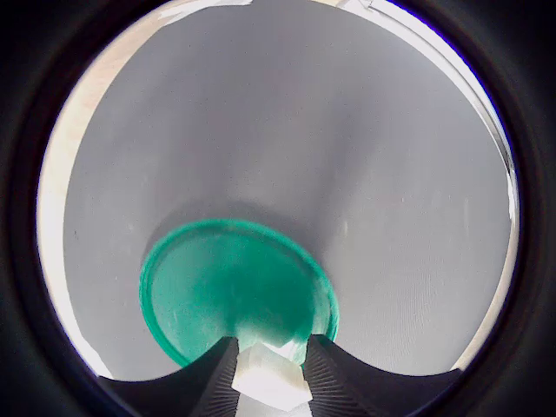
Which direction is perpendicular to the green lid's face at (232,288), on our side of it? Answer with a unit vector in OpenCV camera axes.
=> [0.01, 0.02, -1.00]
